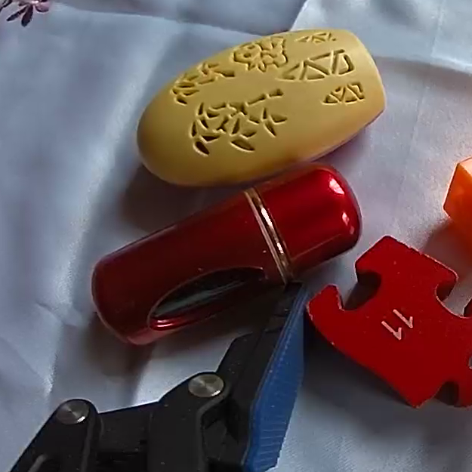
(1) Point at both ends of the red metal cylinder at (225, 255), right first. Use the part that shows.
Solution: (353, 193) and (98, 316)
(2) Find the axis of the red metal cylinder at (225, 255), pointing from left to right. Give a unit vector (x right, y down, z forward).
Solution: (0.90, -0.43, -0.05)
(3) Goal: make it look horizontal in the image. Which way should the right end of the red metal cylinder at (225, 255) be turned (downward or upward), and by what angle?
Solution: Turn it 26 degrees down
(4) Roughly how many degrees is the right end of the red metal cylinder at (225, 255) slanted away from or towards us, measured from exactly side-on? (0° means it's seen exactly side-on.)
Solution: 5 degrees towards
